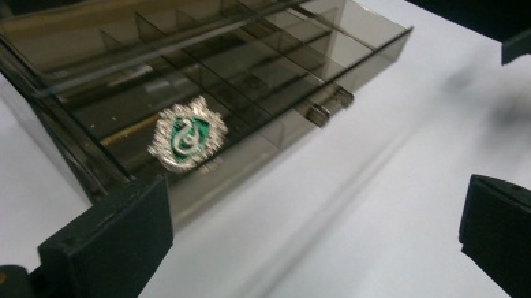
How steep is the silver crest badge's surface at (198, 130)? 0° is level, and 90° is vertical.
24°

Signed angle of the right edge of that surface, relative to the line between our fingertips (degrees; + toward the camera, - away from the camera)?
-5

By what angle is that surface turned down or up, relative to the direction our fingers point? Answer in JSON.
{"direction": "up", "degrees": 33}

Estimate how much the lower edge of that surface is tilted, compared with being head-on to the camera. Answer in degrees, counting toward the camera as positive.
22

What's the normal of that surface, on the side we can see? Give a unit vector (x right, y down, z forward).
[0.00, -0.31, -0.95]

